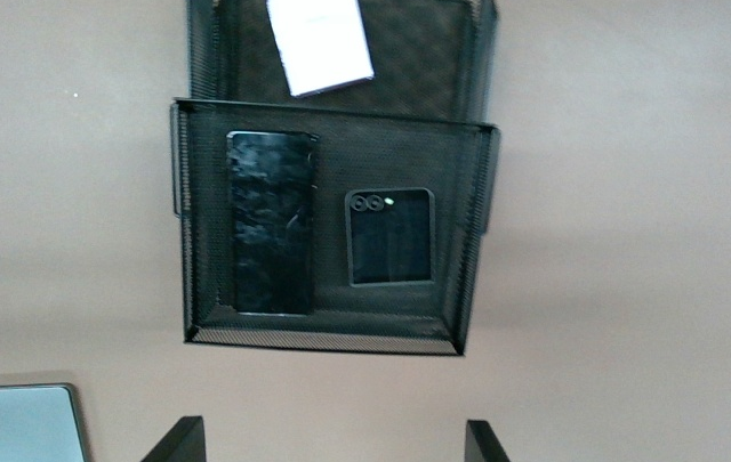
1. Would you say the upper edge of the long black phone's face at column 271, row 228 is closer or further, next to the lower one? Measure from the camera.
closer
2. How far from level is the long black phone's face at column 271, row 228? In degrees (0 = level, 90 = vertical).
4°
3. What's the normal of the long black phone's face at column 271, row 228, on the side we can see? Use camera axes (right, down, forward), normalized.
x=-0.03, y=0.15, z=-0.99
